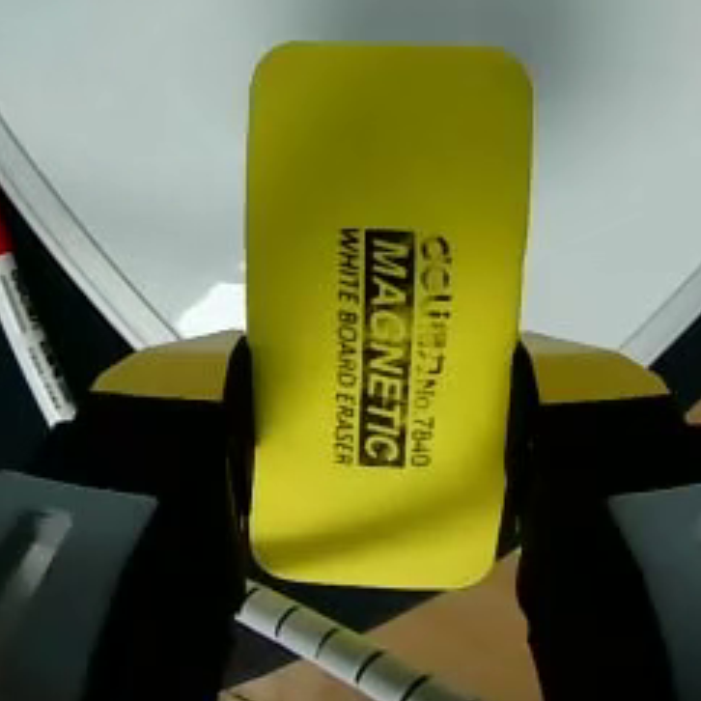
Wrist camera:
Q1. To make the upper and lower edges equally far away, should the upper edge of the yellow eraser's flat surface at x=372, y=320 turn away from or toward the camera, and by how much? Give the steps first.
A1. Normal (right, down, forward): (-0.05, 0.27, -0.96)
Result: Turn it 13 degrees away from the camera.

